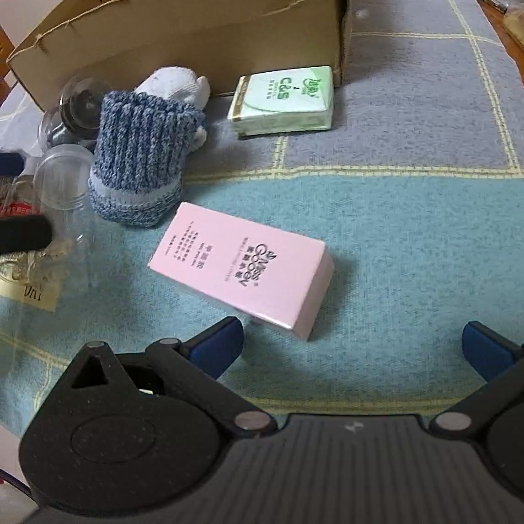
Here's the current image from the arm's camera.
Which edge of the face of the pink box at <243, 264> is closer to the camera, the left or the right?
The right edge

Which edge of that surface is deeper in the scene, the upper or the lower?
The upper edge

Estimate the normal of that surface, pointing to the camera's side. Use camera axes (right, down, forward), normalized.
x=-0.32, y=-0.34, z=-0.89

